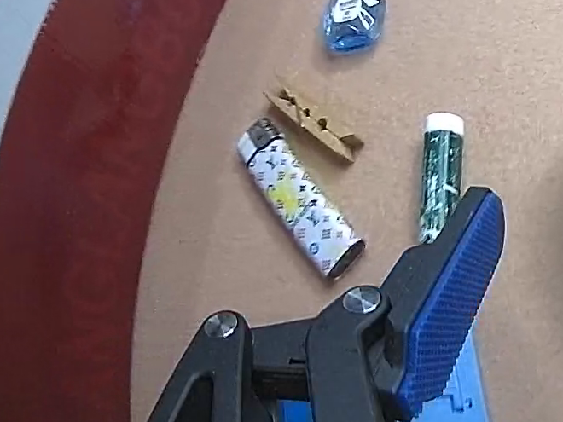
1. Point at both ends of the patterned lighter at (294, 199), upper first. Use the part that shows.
(247, 126) and (347, 268)
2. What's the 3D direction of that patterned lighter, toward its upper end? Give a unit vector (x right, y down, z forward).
[-0.48, -0.67, 0.57]
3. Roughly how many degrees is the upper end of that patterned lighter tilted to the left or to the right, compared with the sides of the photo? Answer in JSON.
{"direction": "left", "degrees": 35}
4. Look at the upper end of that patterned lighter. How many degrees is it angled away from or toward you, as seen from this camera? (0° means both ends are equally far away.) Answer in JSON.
{"direction": "away", "degrees": 36}
